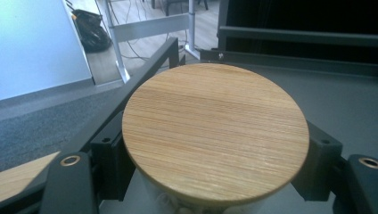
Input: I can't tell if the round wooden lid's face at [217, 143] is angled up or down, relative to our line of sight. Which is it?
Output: up
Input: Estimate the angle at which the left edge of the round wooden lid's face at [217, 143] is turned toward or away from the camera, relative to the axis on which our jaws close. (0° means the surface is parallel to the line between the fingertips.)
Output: 0 degrees
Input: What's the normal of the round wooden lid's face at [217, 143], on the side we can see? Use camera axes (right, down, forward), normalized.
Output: (0.00, -0.69, -0.72)
